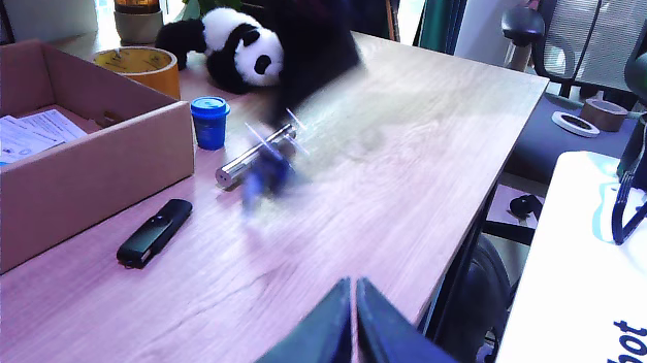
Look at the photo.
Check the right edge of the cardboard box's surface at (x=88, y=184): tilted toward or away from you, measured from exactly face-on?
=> Away.
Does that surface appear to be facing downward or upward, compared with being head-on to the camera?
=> Down.
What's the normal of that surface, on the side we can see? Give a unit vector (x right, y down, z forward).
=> (0.82, 0.42, -0.40)
